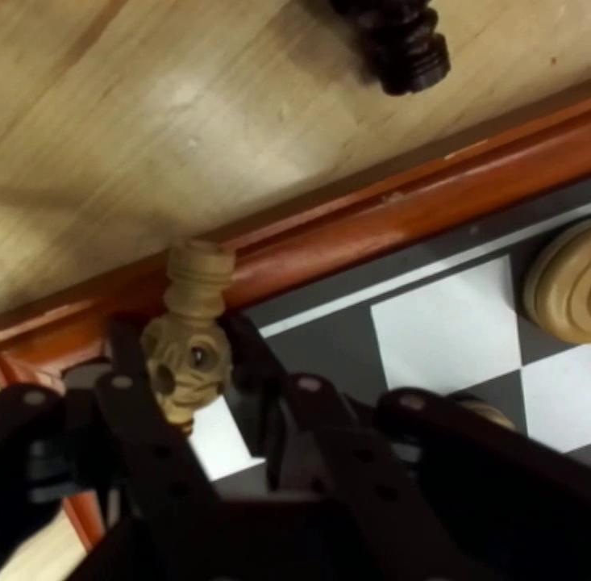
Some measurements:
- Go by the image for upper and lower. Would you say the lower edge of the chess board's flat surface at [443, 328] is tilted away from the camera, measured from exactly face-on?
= Yes
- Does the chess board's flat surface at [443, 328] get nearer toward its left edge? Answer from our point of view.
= Yes
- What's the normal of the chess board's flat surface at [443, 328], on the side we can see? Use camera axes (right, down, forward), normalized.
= [0.39, 0.34, -0.86]
